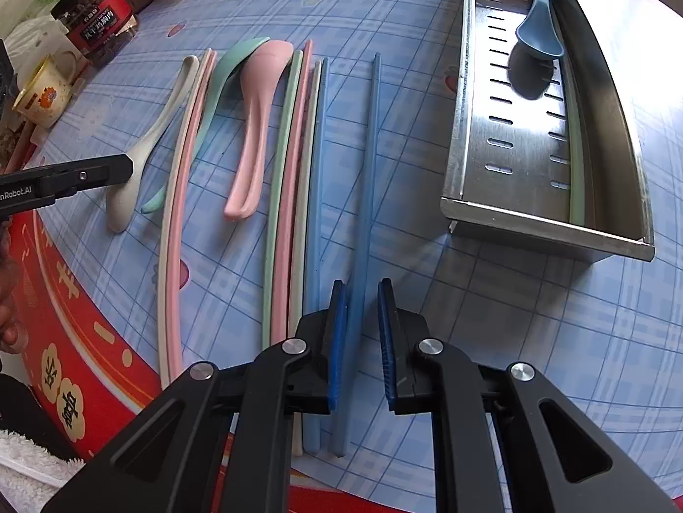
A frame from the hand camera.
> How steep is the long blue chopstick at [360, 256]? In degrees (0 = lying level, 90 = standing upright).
1°
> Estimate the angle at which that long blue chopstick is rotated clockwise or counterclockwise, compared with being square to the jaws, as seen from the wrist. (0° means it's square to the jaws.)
clockwise by 6°
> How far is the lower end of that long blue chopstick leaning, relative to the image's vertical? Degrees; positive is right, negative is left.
-6
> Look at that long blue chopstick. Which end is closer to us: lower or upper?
lower
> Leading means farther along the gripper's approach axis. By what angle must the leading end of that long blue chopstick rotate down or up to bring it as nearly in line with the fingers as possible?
turn it down by 57°
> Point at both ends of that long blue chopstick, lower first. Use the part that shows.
[340, 456] and [379, 53]
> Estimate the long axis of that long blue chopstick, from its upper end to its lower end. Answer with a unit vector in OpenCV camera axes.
(-0.11, 0.98, -0.17)
